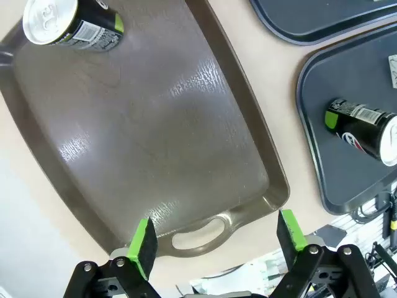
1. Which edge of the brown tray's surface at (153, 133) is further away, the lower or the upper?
lower
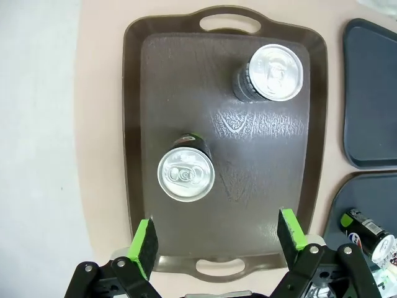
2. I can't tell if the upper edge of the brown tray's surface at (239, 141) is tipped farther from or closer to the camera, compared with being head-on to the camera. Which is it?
closer
